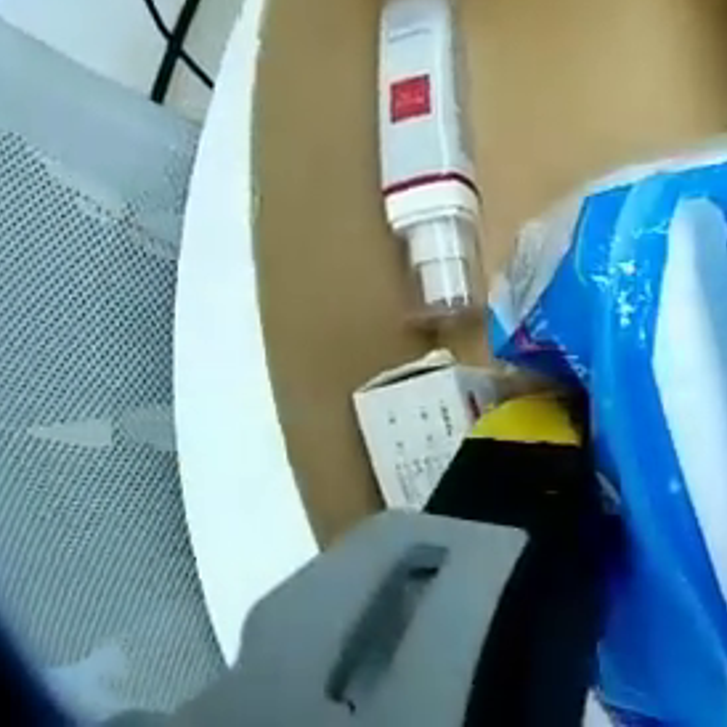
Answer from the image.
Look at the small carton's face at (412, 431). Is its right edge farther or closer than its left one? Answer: closer
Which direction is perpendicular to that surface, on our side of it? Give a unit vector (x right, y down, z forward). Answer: x=-0.46, y=-0.05, z=-0.89
